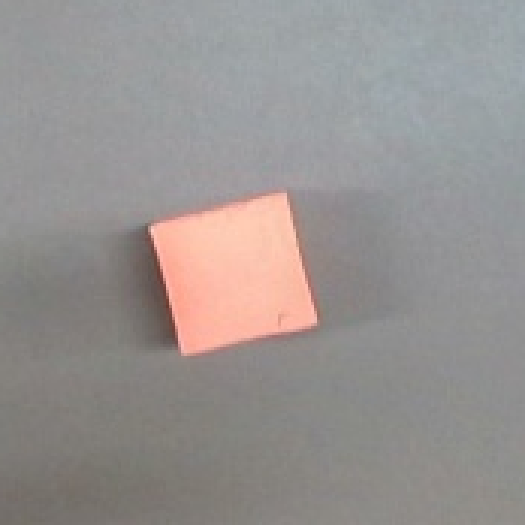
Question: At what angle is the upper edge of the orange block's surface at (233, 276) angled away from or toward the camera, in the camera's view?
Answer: 3° toward

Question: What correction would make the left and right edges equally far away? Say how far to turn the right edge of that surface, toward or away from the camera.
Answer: Turn it 1° away from the camera

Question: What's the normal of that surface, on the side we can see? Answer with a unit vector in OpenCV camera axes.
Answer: (0.01, 0.03, -1.00)

